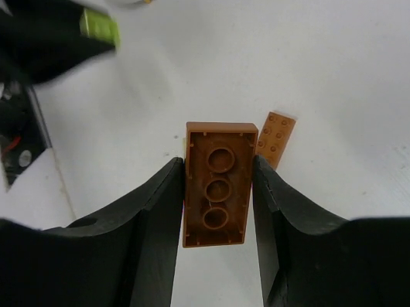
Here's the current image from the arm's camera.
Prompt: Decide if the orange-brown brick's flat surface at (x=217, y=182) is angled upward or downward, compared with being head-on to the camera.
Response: downward

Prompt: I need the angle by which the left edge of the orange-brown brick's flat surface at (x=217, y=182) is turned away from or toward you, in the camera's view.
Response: 9 deg toward me

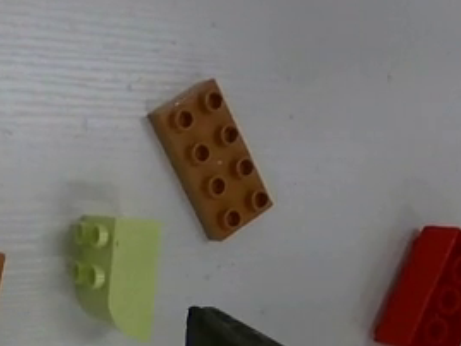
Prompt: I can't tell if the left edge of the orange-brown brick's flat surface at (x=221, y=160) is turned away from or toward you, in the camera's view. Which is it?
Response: toward me

